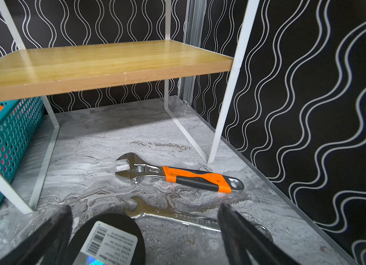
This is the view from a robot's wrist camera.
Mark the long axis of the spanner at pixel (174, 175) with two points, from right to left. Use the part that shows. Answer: (243, 188) and (115, 164)
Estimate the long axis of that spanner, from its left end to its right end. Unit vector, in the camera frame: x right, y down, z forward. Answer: (0.99, 0.12, 0.03)
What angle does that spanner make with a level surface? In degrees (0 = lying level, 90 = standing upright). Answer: 1°.
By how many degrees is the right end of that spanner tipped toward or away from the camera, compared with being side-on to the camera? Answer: 0°.
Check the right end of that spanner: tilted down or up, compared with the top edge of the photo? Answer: Down.
